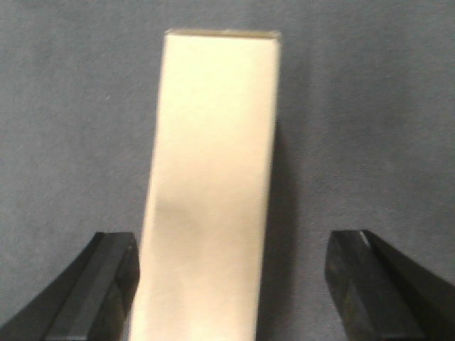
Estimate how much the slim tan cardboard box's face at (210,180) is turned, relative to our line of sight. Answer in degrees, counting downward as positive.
-2

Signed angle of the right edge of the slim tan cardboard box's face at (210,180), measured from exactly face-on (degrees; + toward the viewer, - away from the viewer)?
10

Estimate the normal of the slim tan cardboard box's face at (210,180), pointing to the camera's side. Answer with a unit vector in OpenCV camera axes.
[-0.13, -0.06, -0.99]

